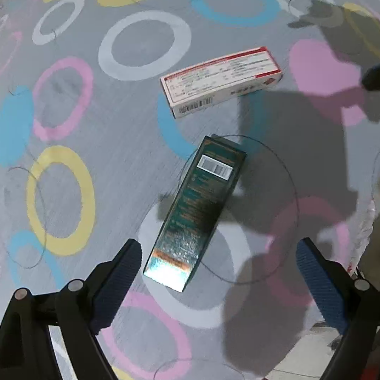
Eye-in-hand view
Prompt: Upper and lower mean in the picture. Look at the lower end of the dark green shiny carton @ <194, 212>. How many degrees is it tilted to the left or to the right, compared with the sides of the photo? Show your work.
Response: Ends: lower <163, 285>; upper <227, 139>
Result: To the left by 24 degrees

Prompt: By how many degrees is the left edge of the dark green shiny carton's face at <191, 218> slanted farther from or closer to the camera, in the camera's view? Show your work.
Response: Normal (right, down, forward): (-0.08, -0.06, -1.00)
Result: Farther from the camera by 4 degrees

